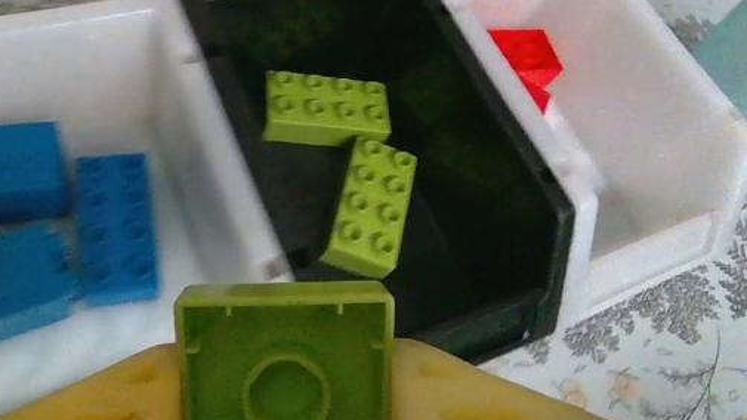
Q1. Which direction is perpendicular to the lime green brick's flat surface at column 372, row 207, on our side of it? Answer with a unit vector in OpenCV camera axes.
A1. [0.37, -0.40, -0.84]

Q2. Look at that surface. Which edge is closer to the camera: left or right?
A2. left

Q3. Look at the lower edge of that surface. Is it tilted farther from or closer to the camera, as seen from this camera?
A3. closer

